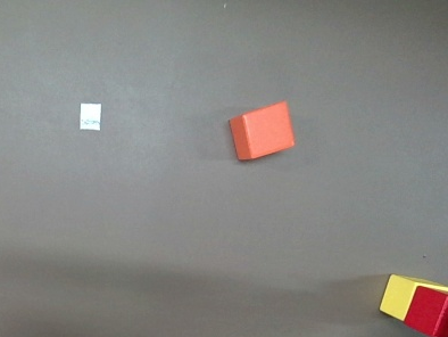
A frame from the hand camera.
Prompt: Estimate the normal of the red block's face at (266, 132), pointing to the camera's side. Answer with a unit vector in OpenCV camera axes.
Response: [0.25, 0.06, -0.97]

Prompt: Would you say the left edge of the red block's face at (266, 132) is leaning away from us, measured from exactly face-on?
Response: No.

